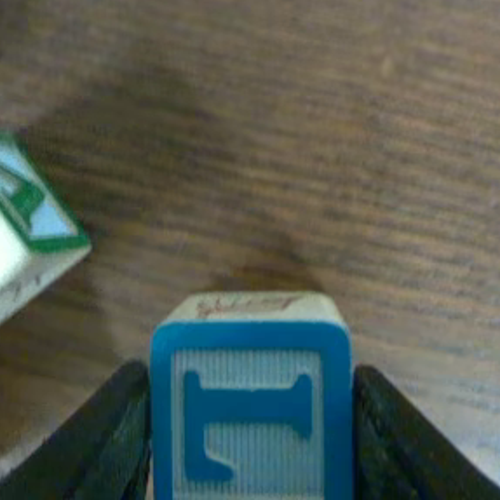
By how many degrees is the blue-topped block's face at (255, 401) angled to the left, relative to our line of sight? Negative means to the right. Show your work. Normal (right, down, forward): x=-0.03, y=0.04, z=-1.00
Result: 1
